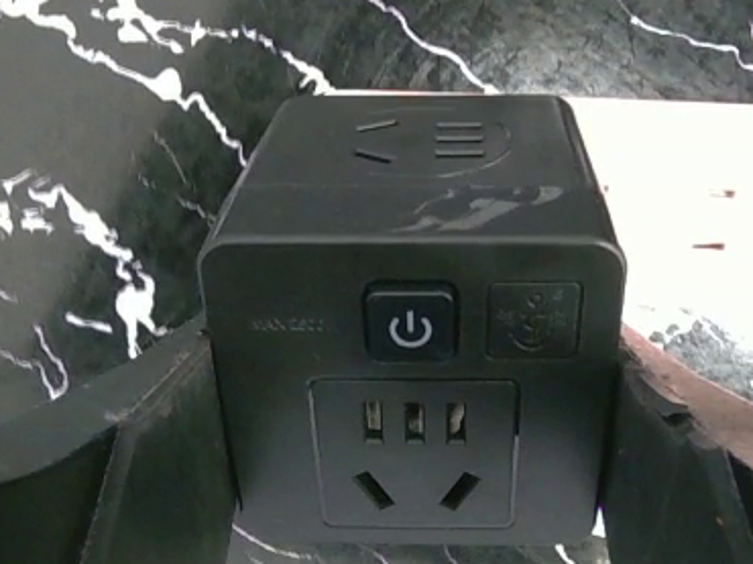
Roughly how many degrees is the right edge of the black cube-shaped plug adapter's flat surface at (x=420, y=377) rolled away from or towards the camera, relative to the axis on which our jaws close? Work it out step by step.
Normal (right, down, forward): [-0.08, 0.41, -0.91]
Line between the fingertips: [1.00, 0.01, -0.06]
Result: 1 degree towards the camera.

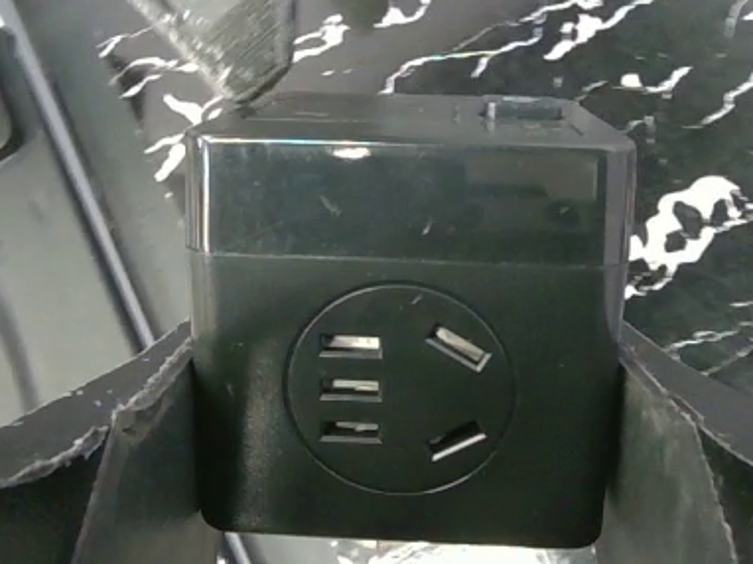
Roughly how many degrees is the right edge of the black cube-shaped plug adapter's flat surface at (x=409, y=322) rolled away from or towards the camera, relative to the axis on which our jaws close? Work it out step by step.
Normal (right, down, forward): [-0.09, 0.32, -0.94]
Line between the fingertips: [1.00, -0.01, -0.05]
Result: 2 degrees towards the camera.

